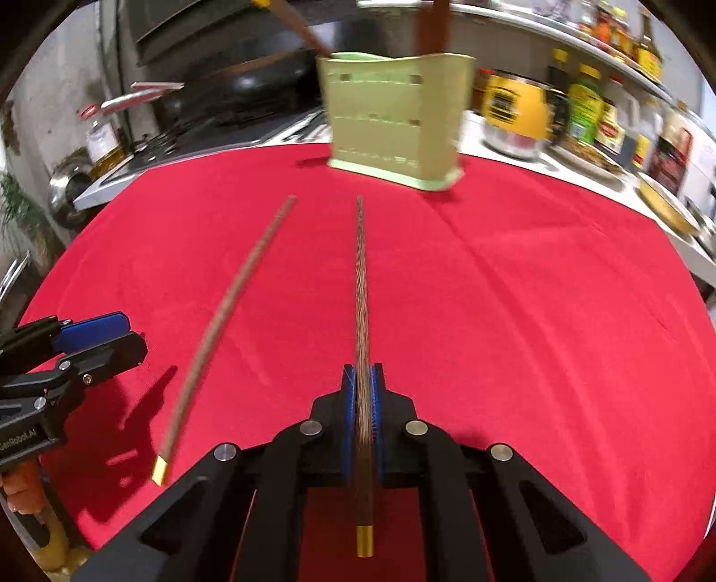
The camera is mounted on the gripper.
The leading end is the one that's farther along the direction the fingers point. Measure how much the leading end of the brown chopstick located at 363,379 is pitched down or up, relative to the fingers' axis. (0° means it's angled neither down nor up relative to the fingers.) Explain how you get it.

Ends: upper 360,196; lower 366,558
Axis, lower to upper (right, down, forward): [0.00, -0.73, 0.68]
Fingers: [0.01, -0.20, 0.98]
Result: Up by 35°

